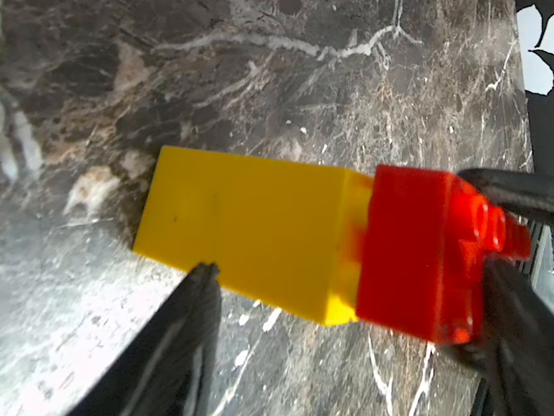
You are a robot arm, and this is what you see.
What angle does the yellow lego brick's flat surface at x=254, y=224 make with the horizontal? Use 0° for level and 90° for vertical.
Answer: 89 deg.
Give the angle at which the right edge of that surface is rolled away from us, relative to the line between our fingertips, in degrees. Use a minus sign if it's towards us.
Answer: -32
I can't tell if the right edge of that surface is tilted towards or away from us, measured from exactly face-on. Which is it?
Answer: Towards.
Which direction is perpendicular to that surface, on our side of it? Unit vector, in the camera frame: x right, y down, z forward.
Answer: [-0.64, -0.07, -0.76]
